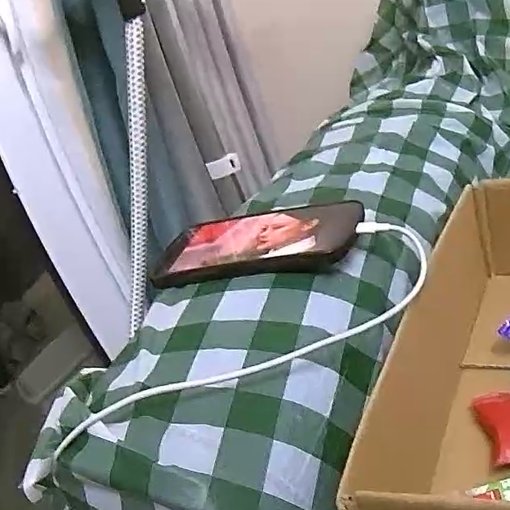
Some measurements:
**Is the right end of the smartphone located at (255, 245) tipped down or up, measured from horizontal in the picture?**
Up

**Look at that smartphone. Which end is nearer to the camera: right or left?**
The right end

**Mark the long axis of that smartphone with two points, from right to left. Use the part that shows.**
(365, 230) and (146, 266)

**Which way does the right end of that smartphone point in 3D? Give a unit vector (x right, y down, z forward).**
(0.90, -0.11, -0.42)

